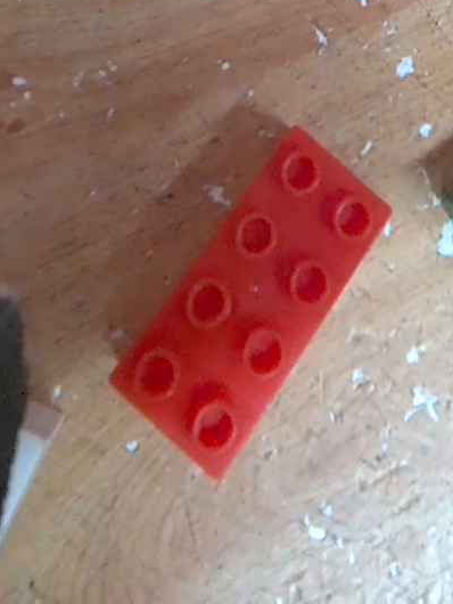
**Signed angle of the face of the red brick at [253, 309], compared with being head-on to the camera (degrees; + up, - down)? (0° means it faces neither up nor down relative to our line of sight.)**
-6

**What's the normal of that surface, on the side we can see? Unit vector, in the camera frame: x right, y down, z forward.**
[0.03, 0.10, -0.99]

